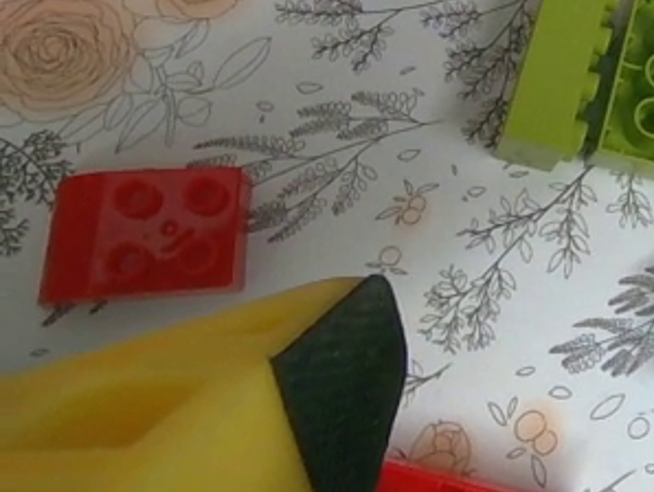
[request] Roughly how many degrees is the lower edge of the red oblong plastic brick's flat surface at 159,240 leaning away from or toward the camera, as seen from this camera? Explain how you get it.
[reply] Normal (right, down, forward): x=-0.12, y=-0.04, z=-0.99
Result: 4 degrees toward the camera
